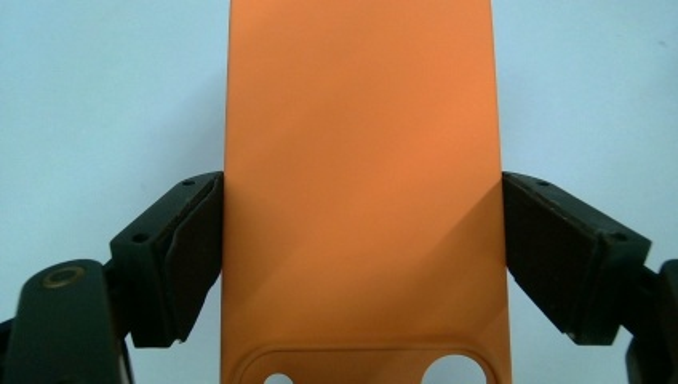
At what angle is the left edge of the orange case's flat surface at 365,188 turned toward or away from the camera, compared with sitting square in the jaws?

toward by 2°

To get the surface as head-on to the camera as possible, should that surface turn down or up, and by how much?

turn it down by 5°

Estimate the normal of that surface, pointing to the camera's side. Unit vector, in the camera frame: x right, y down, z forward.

(0.03, -0.08, -1.00)

